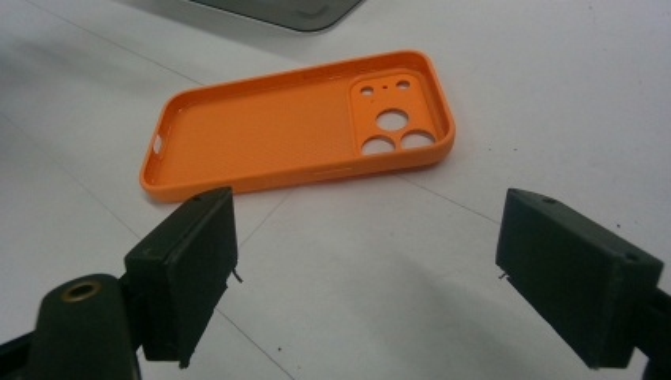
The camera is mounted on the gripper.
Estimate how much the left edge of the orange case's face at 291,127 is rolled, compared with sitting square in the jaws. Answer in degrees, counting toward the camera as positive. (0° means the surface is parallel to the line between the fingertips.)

-9

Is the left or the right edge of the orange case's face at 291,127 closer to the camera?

The right edge.

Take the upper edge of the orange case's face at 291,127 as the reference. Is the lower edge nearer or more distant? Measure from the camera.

Nearer.

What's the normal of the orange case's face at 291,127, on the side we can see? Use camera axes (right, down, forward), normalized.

[-0.14, -0.54, -0.83]

